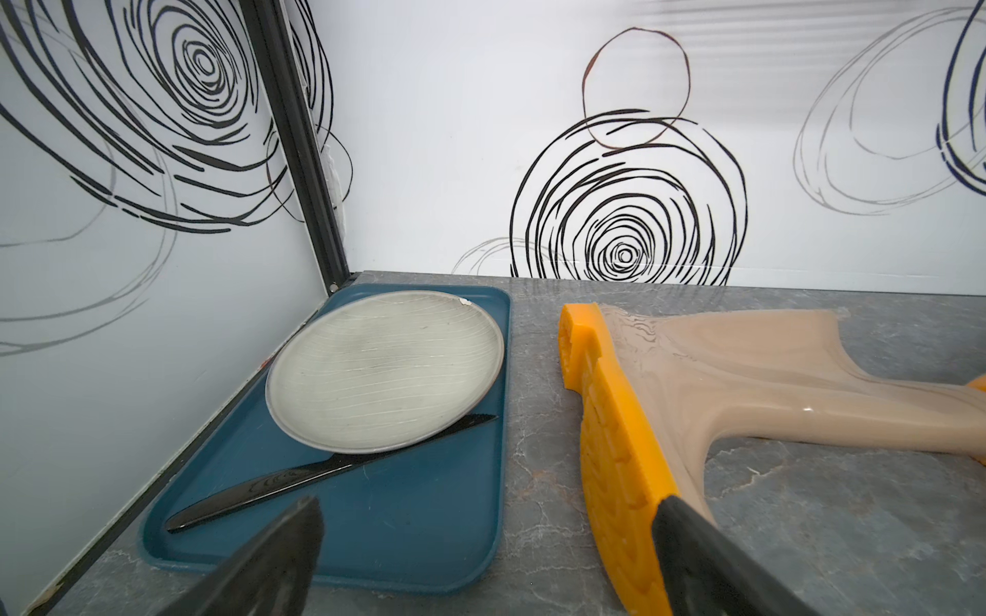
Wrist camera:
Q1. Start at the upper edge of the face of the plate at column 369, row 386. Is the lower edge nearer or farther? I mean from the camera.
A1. Nearer

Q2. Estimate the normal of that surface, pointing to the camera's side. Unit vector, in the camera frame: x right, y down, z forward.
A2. x=0.06, y=-0.84, z=-0.53

